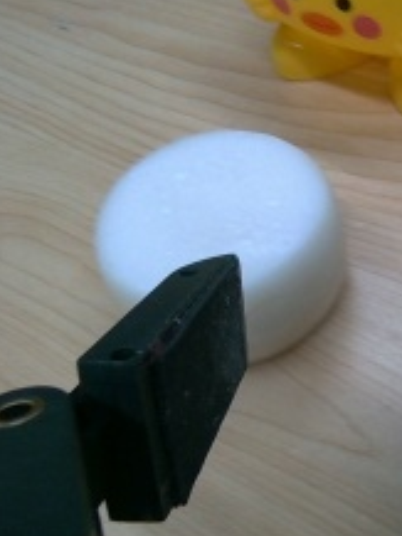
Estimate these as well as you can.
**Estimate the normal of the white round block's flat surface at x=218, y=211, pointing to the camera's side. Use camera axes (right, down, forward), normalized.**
x=-0.32, y=-0.54, z=-0.78

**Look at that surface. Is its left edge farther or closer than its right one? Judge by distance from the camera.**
farther

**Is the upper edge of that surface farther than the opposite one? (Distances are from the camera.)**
yep

